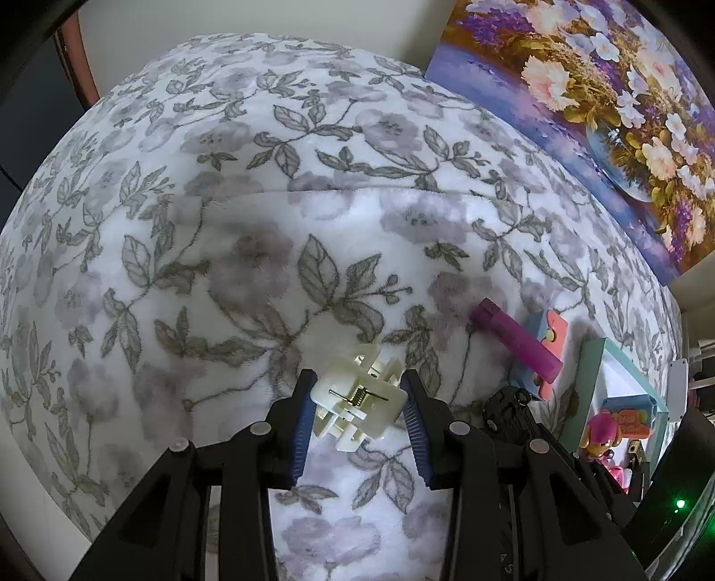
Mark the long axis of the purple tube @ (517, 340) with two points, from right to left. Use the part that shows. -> (557, 377) and (476, 304)
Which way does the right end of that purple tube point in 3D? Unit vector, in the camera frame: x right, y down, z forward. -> [0.67, 0.60, -0.43]
